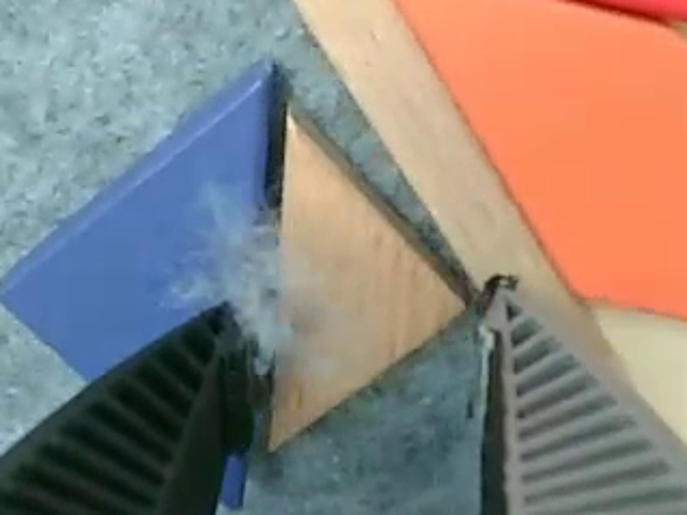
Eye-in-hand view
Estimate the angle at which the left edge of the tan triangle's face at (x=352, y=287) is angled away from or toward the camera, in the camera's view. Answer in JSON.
{"direction": "toward", "degrees": 1}
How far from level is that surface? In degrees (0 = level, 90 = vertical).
0°
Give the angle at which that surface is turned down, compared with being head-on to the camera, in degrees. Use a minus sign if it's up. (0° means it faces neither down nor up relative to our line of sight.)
32
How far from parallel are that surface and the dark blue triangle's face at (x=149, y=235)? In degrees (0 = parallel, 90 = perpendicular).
1°
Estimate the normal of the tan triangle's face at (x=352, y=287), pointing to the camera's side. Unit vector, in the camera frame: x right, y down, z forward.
x=0.01, y=0.50, z=-0.86
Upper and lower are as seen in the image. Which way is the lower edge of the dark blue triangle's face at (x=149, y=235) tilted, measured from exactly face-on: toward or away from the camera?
Away
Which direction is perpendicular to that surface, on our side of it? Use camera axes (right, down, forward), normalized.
x=0.00, y=0.49, z=-0.87
